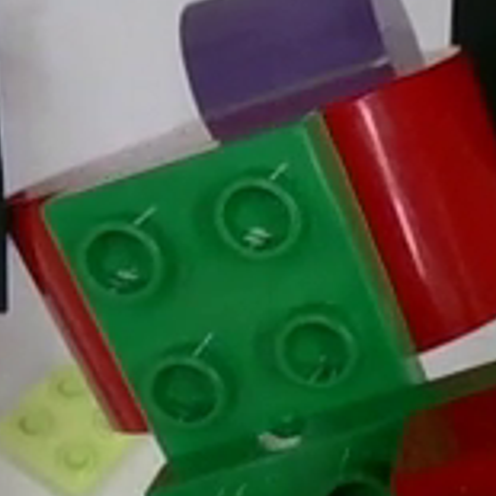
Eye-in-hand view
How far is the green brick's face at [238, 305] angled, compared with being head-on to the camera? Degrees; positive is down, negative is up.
12
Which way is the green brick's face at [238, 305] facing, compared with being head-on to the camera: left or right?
left
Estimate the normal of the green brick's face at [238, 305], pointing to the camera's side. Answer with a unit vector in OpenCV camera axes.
(-0.25, 0.16, -0.96)
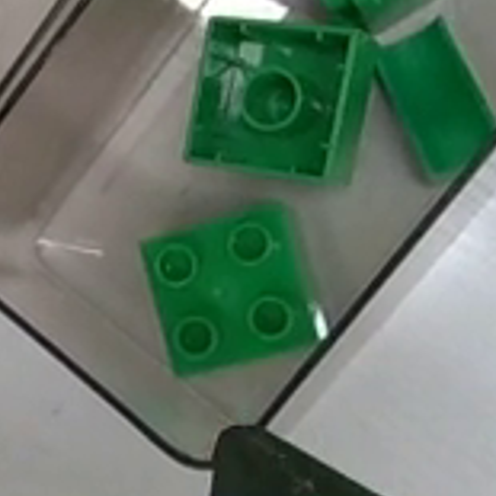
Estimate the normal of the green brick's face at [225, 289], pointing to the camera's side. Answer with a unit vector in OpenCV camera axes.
(-0.08, -0.10, -0.99)
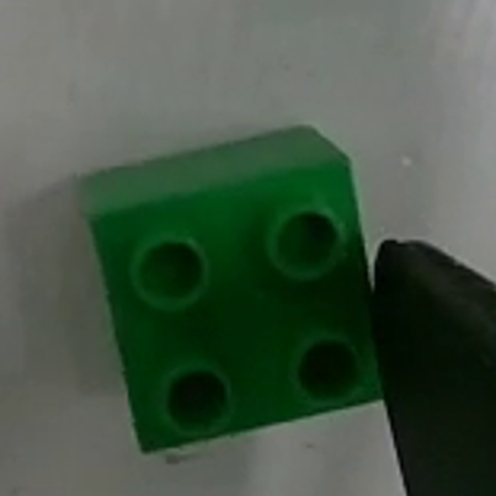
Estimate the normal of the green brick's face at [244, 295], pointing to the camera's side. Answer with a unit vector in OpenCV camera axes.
(0.12, 0.25, -0.96)
